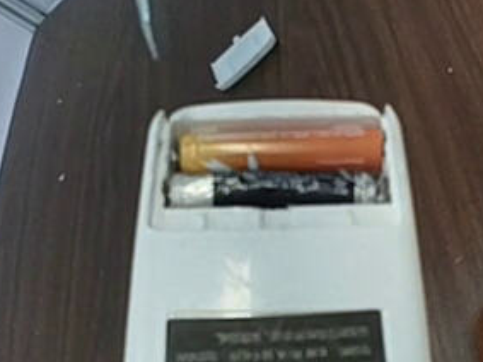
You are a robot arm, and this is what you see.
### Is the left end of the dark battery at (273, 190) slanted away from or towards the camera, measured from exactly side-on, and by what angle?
Away from the camera by 2°

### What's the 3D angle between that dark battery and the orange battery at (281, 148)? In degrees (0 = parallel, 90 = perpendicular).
1°

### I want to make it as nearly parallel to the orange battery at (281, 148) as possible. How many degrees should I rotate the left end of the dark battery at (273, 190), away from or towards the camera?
0°

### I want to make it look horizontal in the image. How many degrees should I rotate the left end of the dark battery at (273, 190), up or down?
0°

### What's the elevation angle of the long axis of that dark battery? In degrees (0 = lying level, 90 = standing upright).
38°

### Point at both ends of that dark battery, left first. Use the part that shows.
(168, 190) and (379, 189)

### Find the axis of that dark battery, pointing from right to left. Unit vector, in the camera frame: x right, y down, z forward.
(-1.00, 0.00, 0.09)

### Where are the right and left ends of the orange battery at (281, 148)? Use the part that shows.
(383, 149) and (179, 148)

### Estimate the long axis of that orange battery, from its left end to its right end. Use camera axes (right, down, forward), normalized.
(1.00, 0.01, -0.08)

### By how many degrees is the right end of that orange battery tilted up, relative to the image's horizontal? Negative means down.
0

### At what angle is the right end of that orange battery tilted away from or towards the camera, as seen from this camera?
Towards the camera by 1°

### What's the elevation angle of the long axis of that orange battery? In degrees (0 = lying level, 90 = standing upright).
38°

